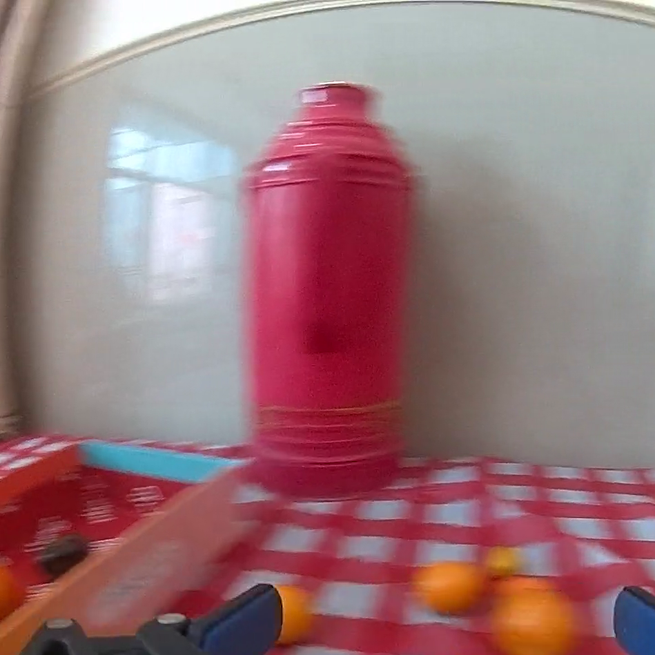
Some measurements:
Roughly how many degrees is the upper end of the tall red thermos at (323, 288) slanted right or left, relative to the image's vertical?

2 degrees right.

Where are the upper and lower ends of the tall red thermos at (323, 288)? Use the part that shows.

(337, 82) and (325, 499)

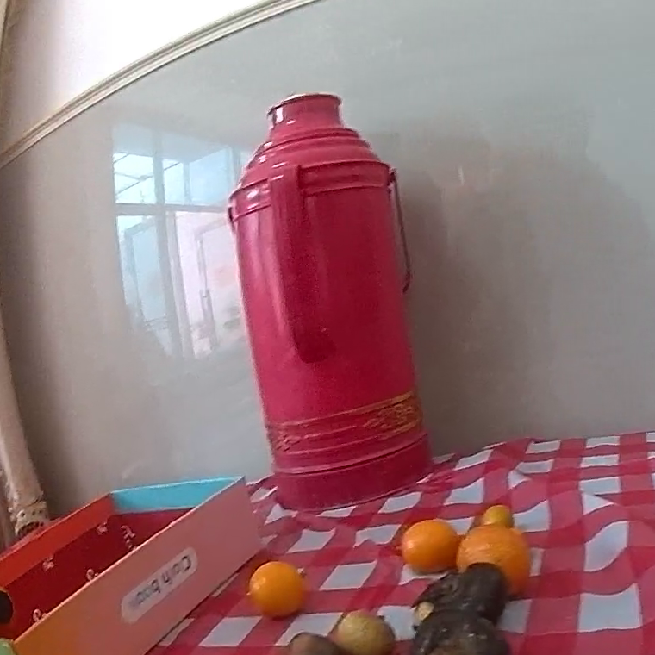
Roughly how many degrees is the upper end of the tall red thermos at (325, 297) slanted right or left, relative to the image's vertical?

8 degrees left.

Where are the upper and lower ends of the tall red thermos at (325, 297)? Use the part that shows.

(307, 93) and (362, 502)

